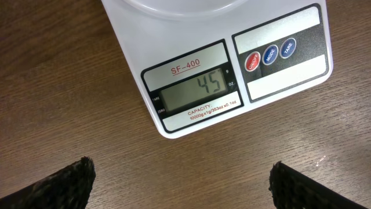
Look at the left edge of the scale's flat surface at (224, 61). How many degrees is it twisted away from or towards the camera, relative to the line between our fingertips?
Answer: Towards the camera by 3°
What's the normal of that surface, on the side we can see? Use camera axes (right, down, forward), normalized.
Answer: [0.06, 0.26, -0.96]
